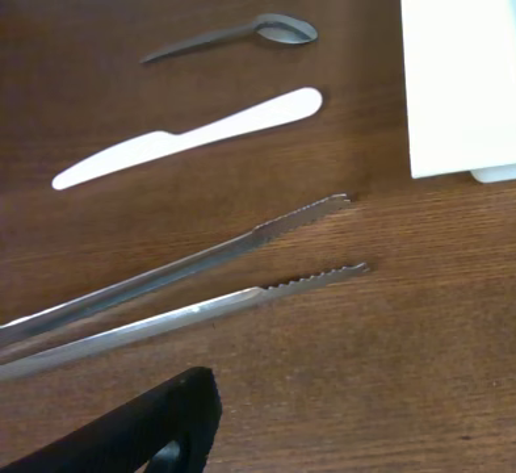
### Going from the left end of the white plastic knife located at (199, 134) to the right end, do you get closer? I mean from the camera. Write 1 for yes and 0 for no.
1

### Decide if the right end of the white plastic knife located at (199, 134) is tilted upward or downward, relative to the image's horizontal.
Up.

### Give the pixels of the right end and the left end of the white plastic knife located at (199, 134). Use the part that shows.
(322, 99) and (47, 178)

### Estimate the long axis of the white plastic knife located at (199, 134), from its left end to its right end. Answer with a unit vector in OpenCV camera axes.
[0.88, -0.25, -0.40]

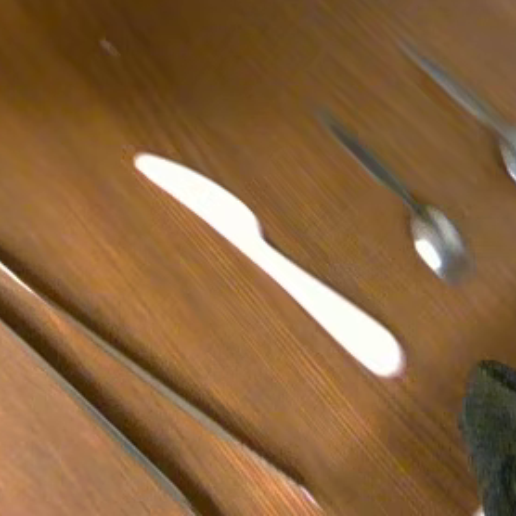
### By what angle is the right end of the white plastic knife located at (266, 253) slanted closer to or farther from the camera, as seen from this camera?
Closer by 8 degrees.

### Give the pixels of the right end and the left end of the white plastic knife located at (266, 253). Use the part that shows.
(400, 372) and (144, 145)

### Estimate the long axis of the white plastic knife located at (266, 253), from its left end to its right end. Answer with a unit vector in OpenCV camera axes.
[0.74, 0.66, -0.13]

